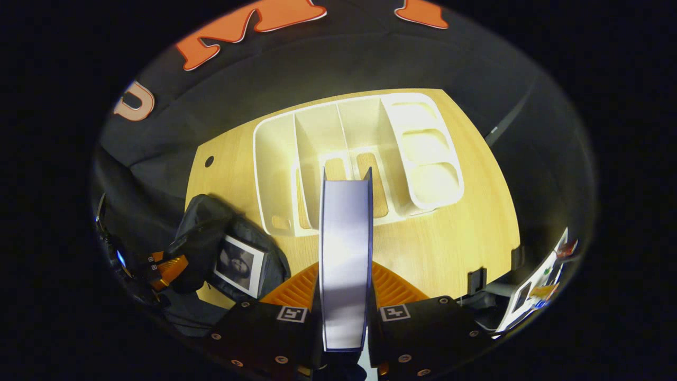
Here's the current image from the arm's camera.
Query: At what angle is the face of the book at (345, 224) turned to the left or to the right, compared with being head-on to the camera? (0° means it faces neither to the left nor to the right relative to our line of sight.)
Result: right by 4°
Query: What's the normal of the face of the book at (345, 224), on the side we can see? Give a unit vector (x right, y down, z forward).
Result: [0.03, -0.22, -0.97]
